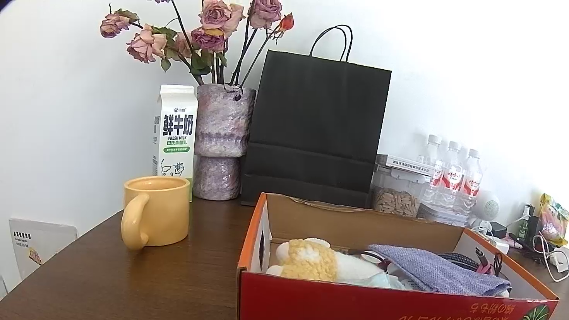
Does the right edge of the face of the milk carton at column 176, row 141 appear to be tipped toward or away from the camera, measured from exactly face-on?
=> Away
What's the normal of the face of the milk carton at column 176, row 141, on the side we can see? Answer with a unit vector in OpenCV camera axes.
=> (0.57, 0.14, -0.81)
